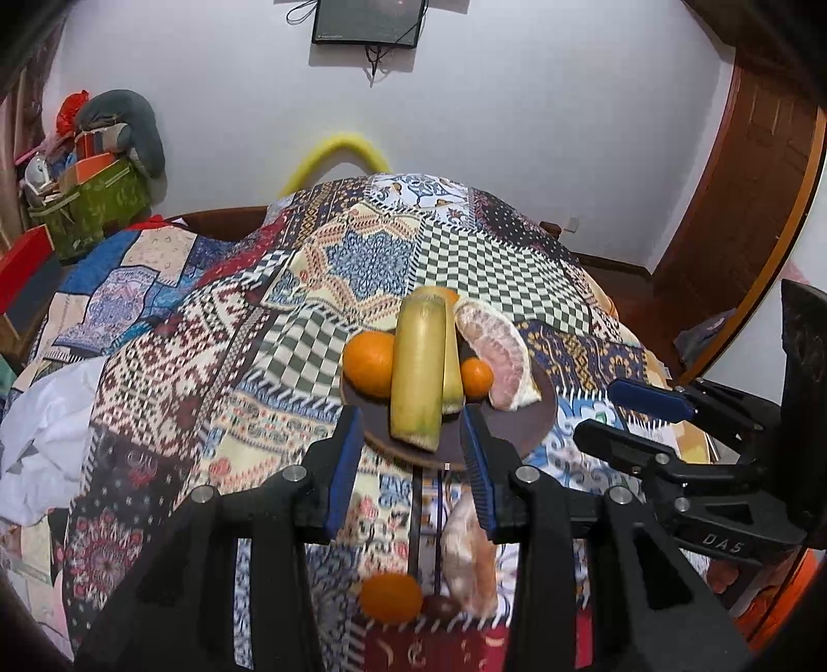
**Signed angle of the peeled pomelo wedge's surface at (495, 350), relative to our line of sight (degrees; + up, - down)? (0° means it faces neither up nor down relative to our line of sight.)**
18

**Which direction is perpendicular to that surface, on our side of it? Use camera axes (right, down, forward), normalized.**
[-0.06, -0.35, -0.93]

